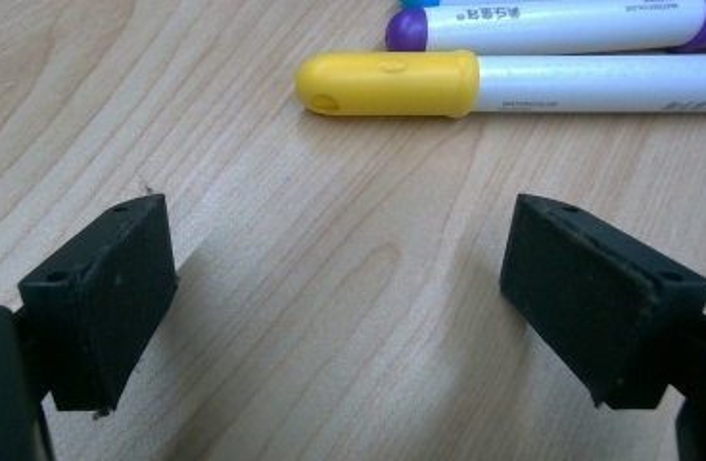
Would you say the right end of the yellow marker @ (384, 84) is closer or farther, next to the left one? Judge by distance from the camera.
farther
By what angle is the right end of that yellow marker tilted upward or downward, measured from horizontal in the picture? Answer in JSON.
{"direction": "up", "degrees": 1}
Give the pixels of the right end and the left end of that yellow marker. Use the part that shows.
(478, 83) and (296, 85)
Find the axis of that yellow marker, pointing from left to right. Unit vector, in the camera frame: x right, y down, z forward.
(1.00, -0.01, 0.10)
